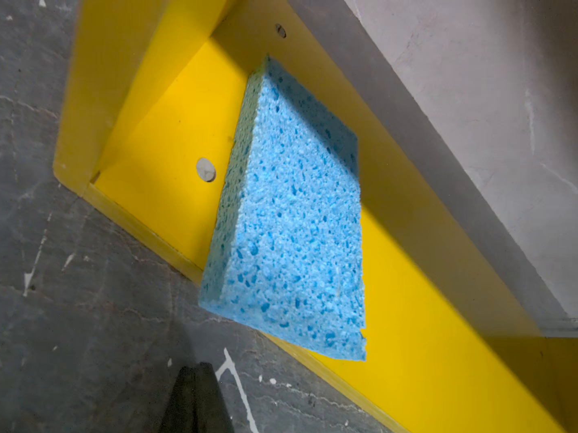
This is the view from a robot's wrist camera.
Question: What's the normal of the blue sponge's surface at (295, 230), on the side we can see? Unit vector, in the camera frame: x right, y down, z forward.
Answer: x=0.74, y=-0.30, z=-0.60

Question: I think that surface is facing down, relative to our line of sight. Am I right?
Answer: no

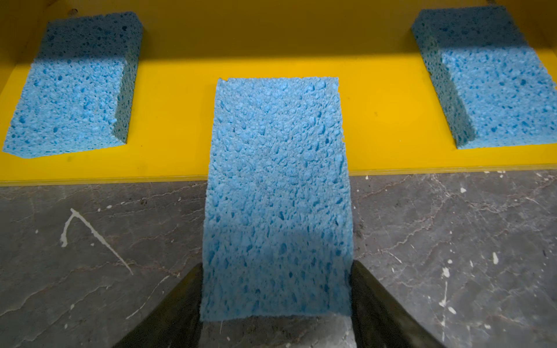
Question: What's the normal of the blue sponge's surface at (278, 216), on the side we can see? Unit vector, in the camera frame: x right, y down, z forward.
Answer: x=0.01, y=-0.28, z=-0.96

